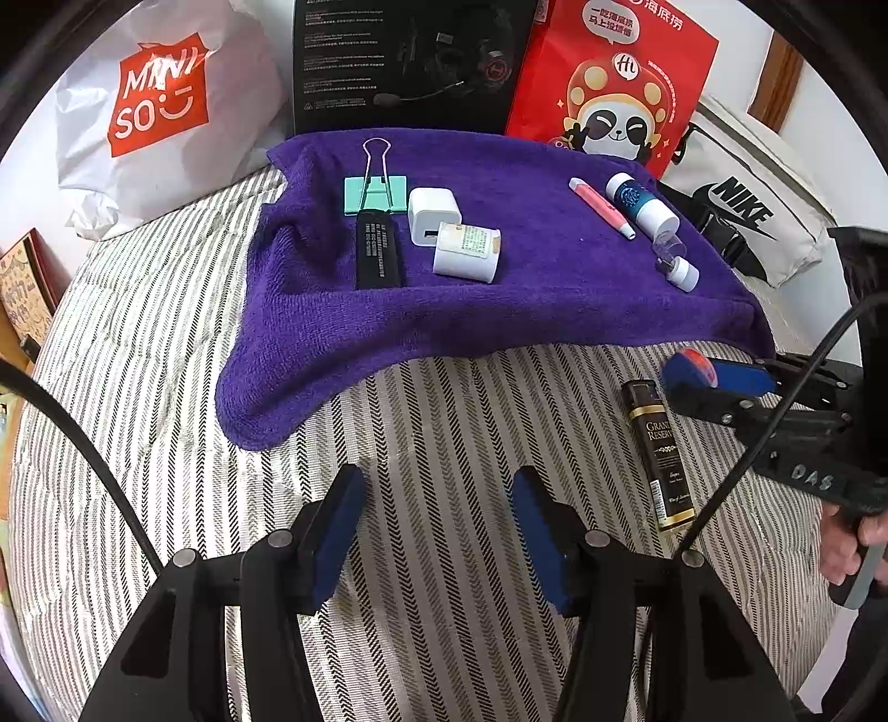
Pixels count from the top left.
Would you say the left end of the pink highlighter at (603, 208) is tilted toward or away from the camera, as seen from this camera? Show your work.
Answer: Ends: left (570, 179); right (634, 238)
Axis, right to left (right, down, forward): x=-0.36, y=-0.80, z=0.48
Result: away from the camera
